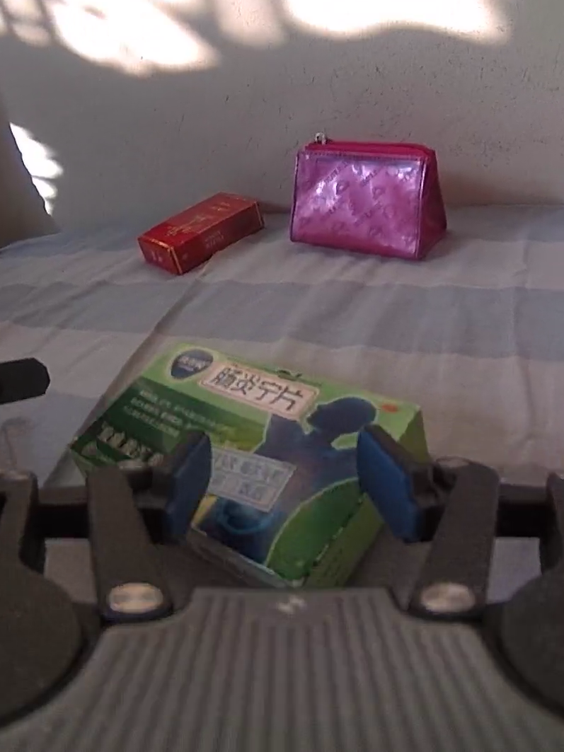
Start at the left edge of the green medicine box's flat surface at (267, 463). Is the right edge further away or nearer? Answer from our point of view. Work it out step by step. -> Normal (right, down, forward): (-0.25, -0.74, -0.63)
Result: nearer
